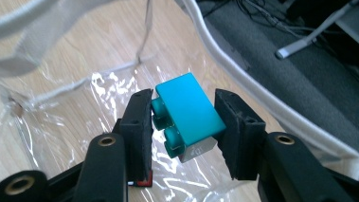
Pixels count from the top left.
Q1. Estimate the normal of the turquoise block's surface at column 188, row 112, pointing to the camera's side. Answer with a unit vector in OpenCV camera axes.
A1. [0.04, -0.48, -0.88]

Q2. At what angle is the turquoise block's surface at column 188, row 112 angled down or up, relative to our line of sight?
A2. up by 26 deg

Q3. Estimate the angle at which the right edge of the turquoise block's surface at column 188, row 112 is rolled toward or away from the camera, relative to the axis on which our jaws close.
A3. toward by 2 deg

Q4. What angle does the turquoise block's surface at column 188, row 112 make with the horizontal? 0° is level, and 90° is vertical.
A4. 16 deg

